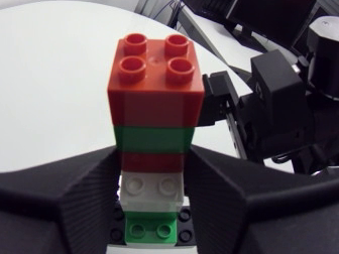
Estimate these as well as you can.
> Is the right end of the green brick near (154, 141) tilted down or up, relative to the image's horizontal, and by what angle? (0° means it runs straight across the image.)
down by 1 degree
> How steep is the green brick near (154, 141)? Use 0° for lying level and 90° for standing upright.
23 degrees
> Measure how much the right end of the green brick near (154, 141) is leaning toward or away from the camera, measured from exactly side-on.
0 degrees
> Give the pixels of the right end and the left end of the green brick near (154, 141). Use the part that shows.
(194, 141) and (113, 139)
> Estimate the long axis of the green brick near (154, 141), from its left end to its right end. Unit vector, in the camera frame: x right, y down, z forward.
x=1.00, y=0.01, z=0.07
